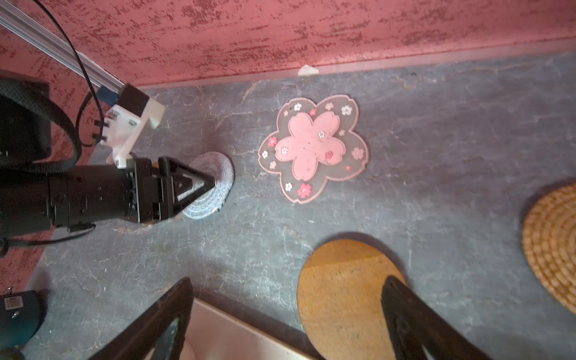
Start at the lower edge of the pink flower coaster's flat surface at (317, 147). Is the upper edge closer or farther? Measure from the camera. farther
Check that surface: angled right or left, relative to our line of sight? left
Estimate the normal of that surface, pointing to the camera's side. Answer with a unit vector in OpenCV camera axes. [-0.36, -0.33, -0.88]
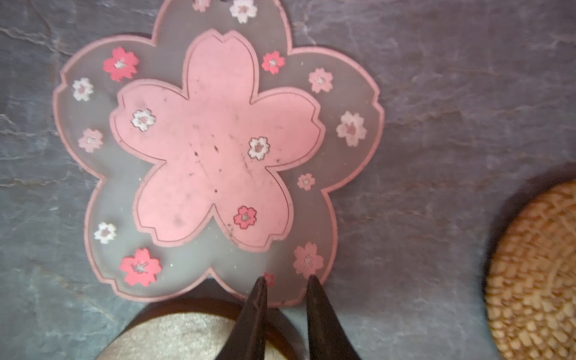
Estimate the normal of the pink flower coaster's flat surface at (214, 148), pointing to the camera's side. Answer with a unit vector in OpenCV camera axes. [0.04, 0.01, -1.00]
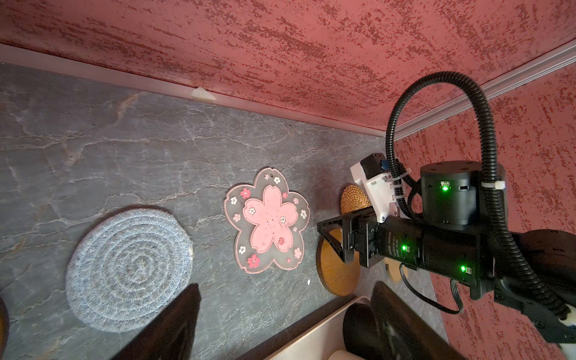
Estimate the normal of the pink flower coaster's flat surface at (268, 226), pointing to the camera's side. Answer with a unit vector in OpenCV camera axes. [0.58, -0.26, -0.77]
